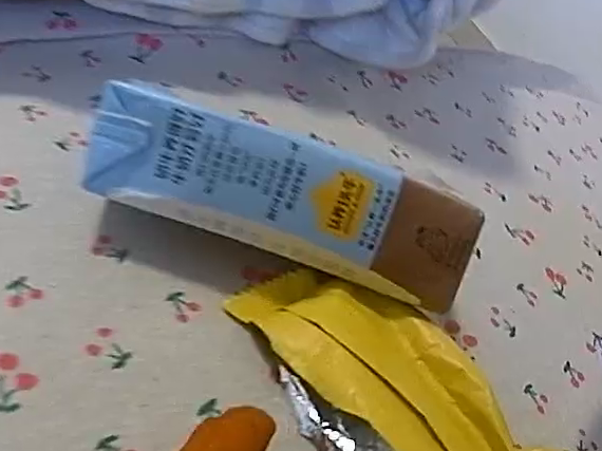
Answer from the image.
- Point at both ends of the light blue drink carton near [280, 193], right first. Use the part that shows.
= [467, 269] and [87, 133]
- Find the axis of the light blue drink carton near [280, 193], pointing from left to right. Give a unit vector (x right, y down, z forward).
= x=0.94, y=0.34, z=0.10
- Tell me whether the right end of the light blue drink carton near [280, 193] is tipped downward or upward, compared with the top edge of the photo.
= Down
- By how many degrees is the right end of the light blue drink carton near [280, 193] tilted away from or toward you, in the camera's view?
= Away by 3°
